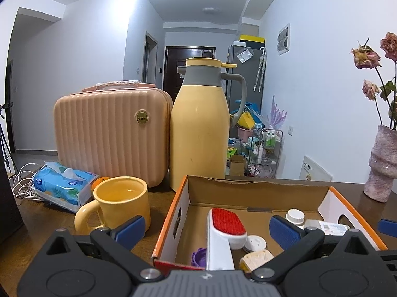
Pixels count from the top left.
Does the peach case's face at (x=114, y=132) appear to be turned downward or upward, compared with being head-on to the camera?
Downward.
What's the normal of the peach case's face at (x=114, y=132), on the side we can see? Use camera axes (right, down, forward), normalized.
x=0.00, y=0.27, z=-0.96
